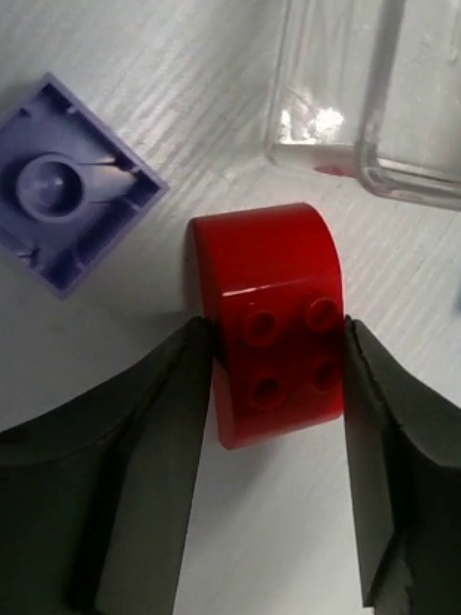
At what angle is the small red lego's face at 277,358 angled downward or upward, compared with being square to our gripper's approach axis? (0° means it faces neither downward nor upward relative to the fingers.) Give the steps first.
Normal (right, down, forward): [0.22, 0.33, -0.92]
Fingers: [0.08, -0.82, 0.57]
Result: Up by 35°.
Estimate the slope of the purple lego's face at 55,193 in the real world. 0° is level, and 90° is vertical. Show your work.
Normal (right, down, forward): [0.31, 0.25, -0.92]
Up: [0.29, 0.27, -0.92]
Result: 1°.
